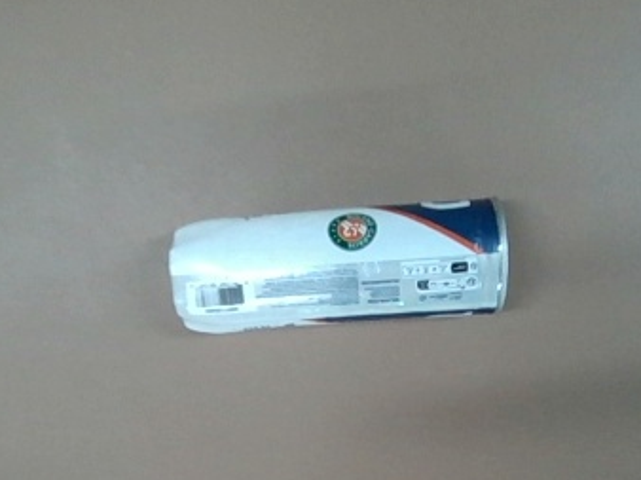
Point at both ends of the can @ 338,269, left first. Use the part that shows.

172,284 and 507,254

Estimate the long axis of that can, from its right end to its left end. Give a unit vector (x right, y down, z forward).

(-0.99, 0.09, 0.06)

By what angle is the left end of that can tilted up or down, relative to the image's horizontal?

down by 5°

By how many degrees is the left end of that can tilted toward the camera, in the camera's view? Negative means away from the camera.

-3

